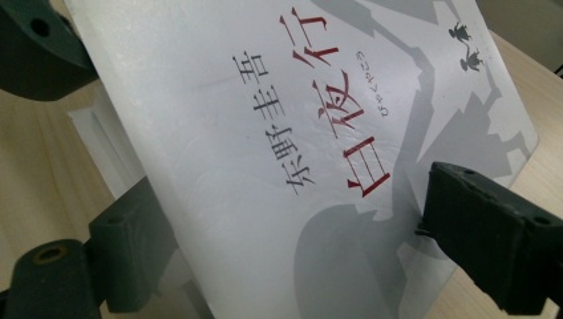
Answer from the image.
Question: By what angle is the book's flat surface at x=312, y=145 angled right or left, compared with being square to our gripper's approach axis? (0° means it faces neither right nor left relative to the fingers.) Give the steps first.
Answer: Normal (right, down, forward): [0.50, -0.18, -0.85]
Fingers: [-0.01, -0.31, 0.95]
Result: right by 33 degrees

